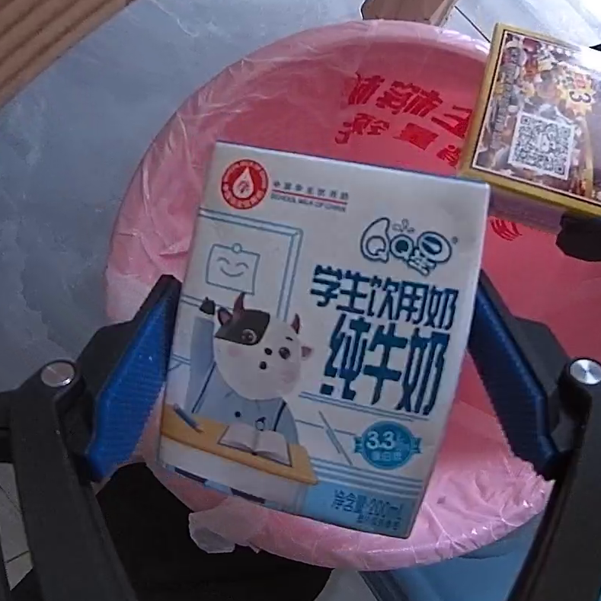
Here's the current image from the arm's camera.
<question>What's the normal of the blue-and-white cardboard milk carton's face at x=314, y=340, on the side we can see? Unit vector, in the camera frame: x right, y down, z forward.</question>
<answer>[-0.22, 0.06, -0.97]</answer>
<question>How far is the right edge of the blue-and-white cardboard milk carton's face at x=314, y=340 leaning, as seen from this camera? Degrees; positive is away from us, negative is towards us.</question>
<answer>-11</answer>
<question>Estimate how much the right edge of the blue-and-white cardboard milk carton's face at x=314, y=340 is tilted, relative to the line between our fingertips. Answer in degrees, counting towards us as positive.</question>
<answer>11</answer>
